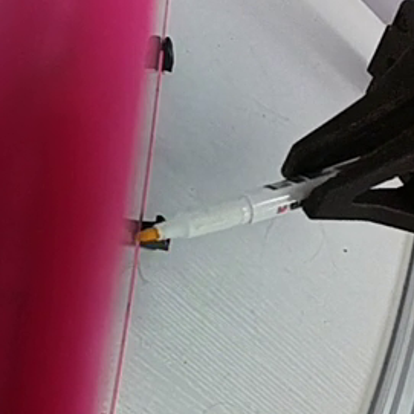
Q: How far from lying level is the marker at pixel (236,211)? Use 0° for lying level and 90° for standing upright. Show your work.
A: Ends: right (335,180); left (137,241)
Axis, left to right (right, down, forward): x=0.91, y=-0.26, z=0.33
Up: x=0.55, y=-0.36, z=-0.76
Result: 20°
